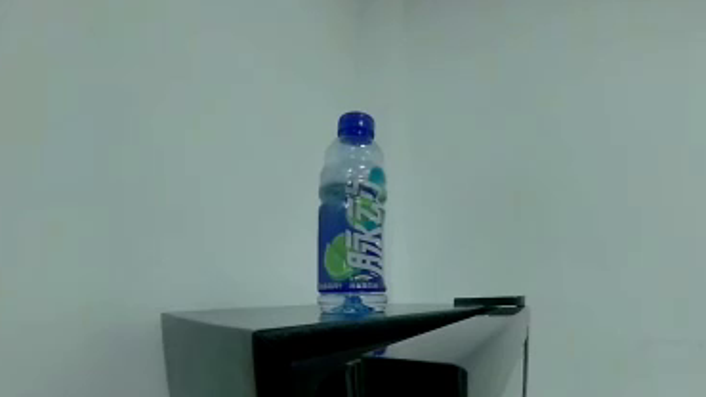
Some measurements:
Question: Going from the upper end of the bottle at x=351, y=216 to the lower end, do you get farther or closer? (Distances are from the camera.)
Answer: Closer.

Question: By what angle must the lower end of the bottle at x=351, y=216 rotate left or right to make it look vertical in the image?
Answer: Turn it right by 2 degrees.

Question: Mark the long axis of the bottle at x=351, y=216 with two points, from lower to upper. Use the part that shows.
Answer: x=350, y=314 and x=357, y=113

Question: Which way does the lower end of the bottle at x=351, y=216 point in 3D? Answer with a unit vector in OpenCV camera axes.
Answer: [-0.04, 0.93, -0.36]

